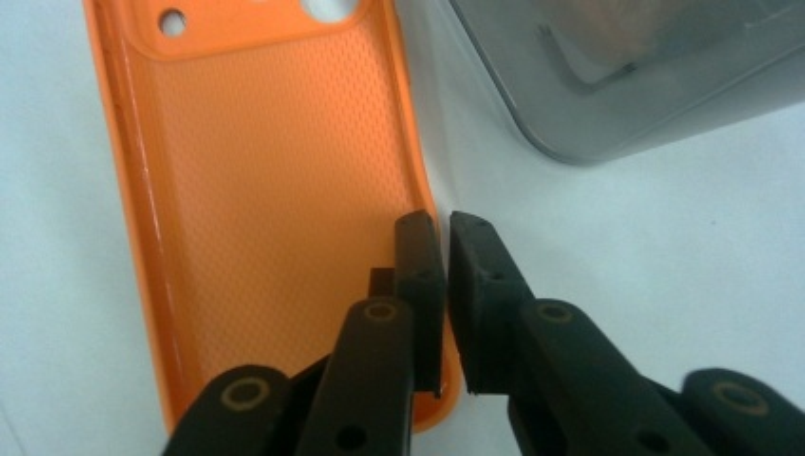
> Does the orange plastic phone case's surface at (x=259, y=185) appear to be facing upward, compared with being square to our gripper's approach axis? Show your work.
Normal (right, down, forward): (0.03, -0.01, -1.00)
Fingers: (-0.01, -0.31, 0.95)
Result: Yes.
